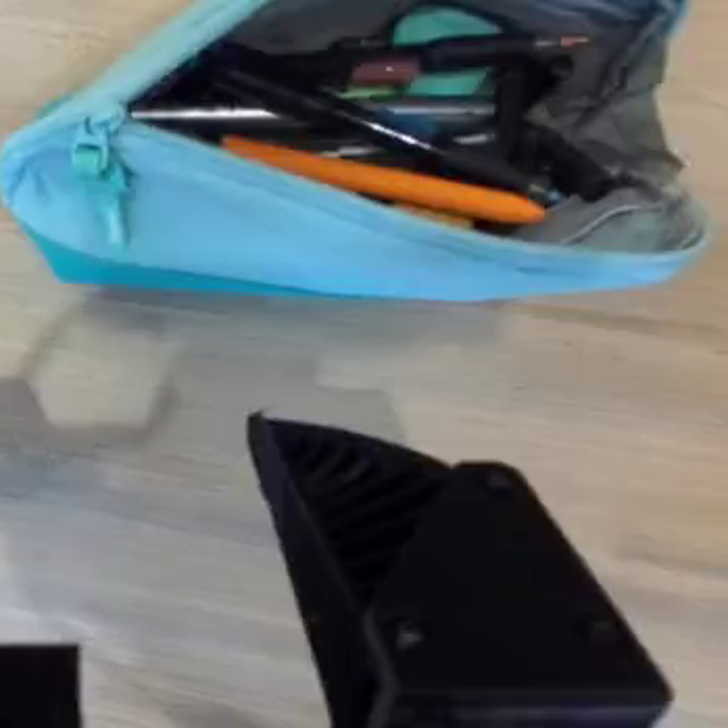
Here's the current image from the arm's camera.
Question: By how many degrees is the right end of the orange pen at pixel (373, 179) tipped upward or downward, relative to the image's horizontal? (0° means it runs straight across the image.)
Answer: 13° down

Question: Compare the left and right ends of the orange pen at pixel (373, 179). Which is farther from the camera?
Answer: right

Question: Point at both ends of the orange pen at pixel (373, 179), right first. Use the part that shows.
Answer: (543, 217) and (222, 145)

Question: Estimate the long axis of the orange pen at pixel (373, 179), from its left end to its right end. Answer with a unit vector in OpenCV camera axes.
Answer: (0.92, 0.23, 0.30)

